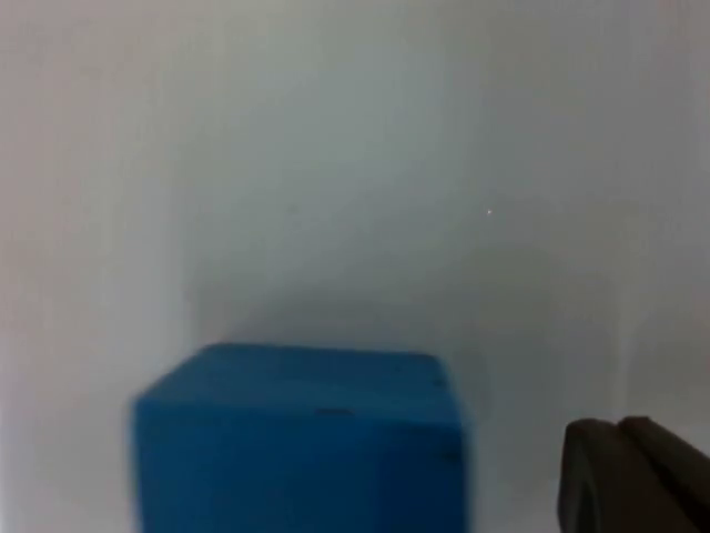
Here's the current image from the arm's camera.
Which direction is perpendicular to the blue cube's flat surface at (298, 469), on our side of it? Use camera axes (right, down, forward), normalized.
(-0.03, 0.03, -1.00)
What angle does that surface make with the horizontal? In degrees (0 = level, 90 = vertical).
2 degrees
